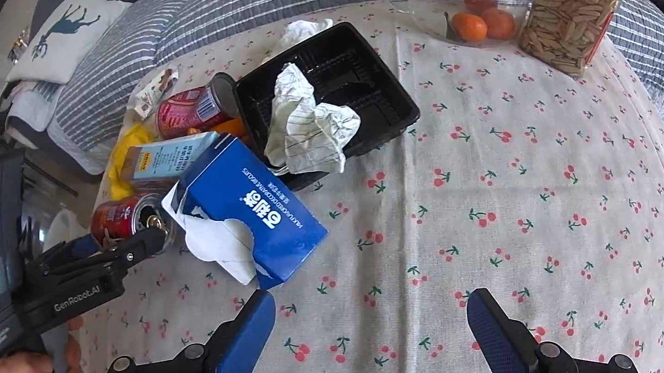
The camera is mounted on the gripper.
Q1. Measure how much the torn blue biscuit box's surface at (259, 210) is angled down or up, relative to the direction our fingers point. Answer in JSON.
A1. {"direction": "up", "degrees": 16}

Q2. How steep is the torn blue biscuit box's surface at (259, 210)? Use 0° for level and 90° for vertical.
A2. 38 degrees

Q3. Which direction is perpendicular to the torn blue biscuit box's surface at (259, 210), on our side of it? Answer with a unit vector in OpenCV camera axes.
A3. x=0.31, y=-0.11, z=-0.94

